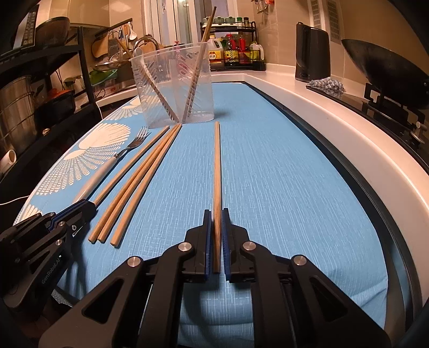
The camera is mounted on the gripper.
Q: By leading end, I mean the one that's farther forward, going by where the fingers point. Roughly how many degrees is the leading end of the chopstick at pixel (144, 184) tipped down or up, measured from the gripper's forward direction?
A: 24 degrees up
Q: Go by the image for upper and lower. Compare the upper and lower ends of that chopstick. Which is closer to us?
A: the lower end
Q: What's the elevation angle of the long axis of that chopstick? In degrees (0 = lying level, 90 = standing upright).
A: 1 degree
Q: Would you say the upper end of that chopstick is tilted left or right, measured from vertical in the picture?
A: right
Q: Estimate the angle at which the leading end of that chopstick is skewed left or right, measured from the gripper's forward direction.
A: 6 degrees right
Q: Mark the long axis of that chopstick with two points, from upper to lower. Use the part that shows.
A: (181, 124) and (113, 246)
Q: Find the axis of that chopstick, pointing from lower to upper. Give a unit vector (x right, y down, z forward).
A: x=0.09, y=-0.62, z=0.78
